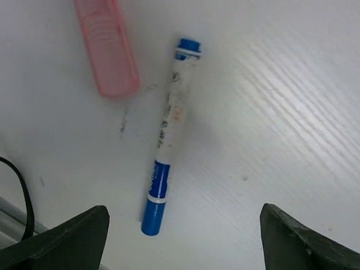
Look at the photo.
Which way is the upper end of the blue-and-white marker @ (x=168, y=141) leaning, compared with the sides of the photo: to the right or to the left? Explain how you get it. Ends: upper (x=190, y=40); lower (x=148, y=235)
Result: to the right
